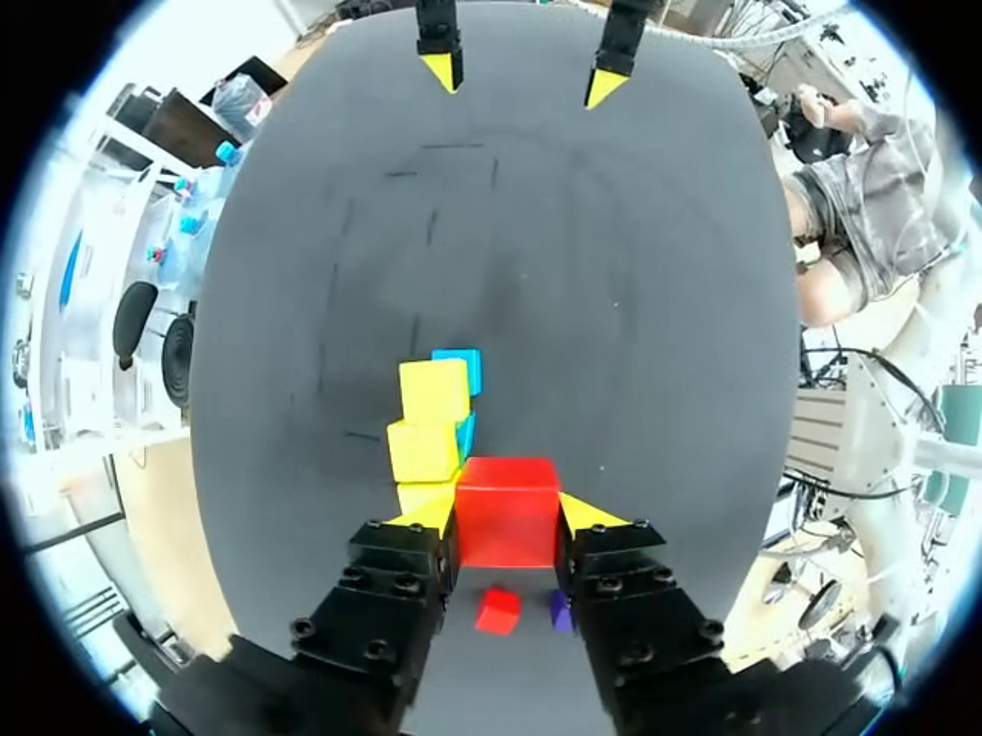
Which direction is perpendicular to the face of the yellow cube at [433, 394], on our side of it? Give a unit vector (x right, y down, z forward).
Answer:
(-0.05, -0.04, -1.00)
